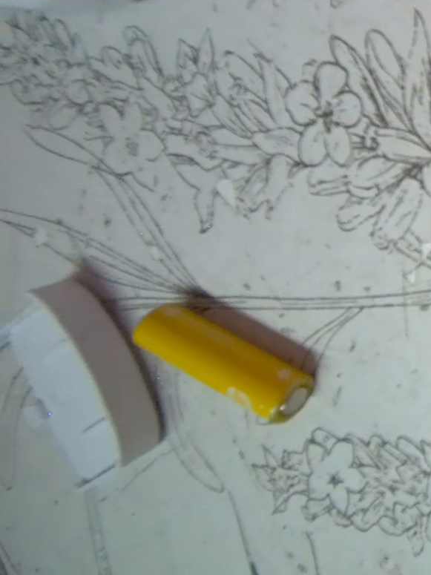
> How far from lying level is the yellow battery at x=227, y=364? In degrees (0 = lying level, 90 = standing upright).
0°
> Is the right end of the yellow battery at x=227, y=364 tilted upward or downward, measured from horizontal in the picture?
Downward
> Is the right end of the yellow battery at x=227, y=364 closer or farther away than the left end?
Closer
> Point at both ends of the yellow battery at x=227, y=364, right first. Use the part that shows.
x=301, y=407 and x=146, y=316
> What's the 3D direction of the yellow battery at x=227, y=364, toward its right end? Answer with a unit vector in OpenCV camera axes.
(0.60, 0.45, -0.66)
